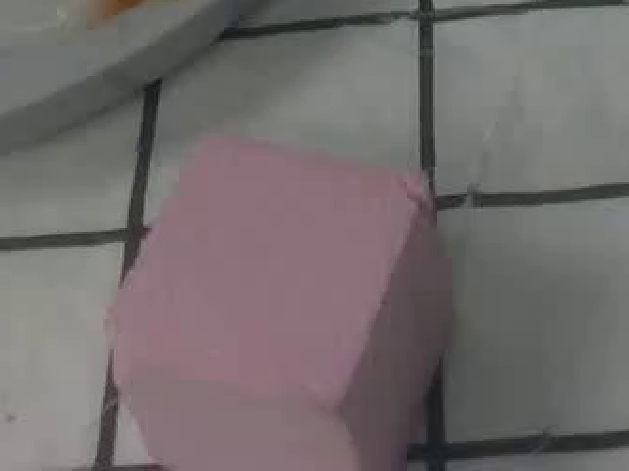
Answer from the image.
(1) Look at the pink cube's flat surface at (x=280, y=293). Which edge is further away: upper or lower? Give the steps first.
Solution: Normal (right, down, forward): [-0.19, -0.50, -0.84]
Result: the upper edge
